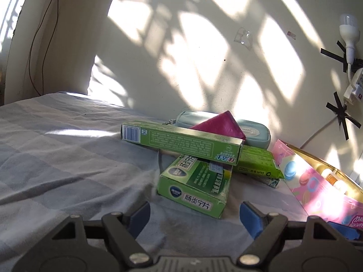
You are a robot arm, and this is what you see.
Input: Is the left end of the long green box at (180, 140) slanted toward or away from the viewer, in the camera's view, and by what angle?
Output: Away from the viewer by 25°.
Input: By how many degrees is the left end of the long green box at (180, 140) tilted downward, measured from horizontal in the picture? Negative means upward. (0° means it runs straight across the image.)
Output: -13
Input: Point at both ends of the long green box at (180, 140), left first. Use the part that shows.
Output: (121, 127) and (240, 154)
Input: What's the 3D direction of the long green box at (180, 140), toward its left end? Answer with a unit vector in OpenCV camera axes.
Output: x=-0.90, y=-0.20, z=0.38
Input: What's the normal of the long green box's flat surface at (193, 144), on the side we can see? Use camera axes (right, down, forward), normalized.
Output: x=-0.41, y=0.18, z=-0.90
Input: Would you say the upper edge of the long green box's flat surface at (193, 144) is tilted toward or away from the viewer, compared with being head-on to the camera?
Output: Toward the viewer.
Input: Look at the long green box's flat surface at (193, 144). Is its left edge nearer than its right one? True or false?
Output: False.
